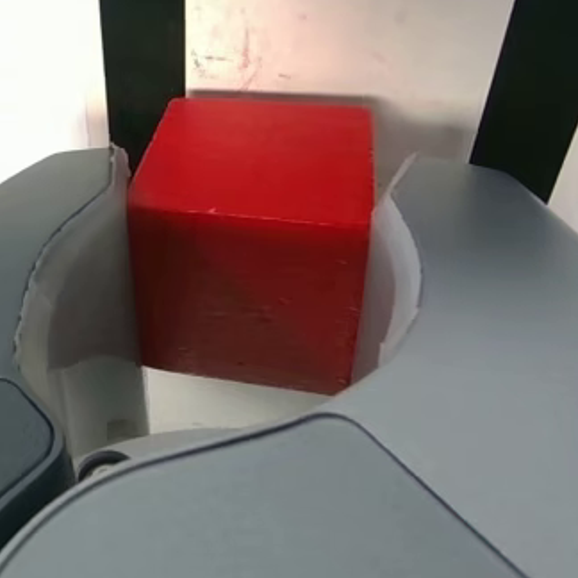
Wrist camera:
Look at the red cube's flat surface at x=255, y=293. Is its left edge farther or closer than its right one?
farther
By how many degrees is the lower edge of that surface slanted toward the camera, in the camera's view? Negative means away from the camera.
-39
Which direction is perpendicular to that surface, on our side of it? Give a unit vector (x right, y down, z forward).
[-0.09, 0.61, -0.79]
